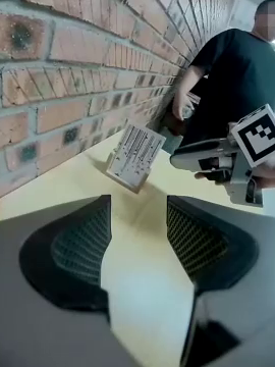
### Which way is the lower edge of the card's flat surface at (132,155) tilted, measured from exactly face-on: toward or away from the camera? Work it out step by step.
Normal (right, down, forward): x=-0.17, y=0.44, z=-0.88
Result: Away from the camera.

